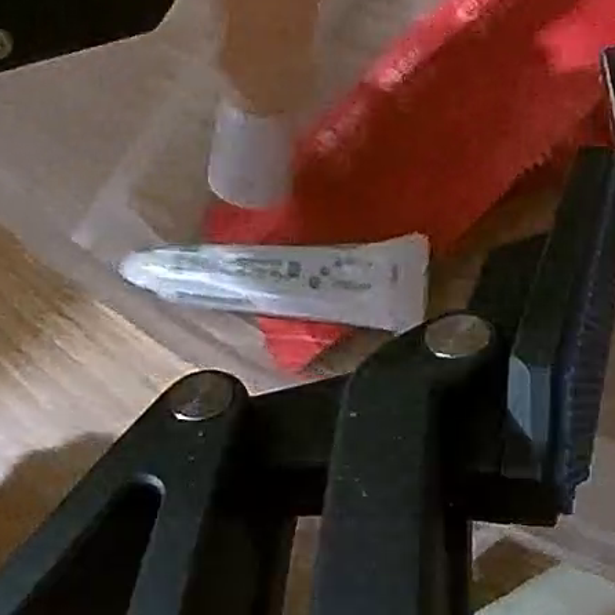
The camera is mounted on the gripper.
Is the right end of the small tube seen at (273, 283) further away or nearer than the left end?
nearer
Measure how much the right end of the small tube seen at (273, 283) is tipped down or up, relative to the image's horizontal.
3° down
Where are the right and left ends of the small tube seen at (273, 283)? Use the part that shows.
(429, 288) and (119, 270)
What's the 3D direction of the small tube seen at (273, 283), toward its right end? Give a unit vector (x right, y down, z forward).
(0.86, 0.02, -0.51)
